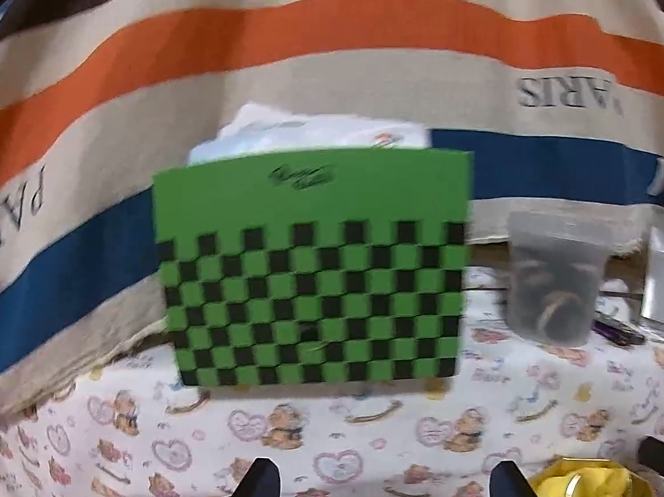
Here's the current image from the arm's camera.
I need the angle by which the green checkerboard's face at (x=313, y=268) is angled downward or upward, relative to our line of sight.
10 degrees downward
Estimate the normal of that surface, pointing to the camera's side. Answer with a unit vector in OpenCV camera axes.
x=-0.03, y=0.11, z=-0.99
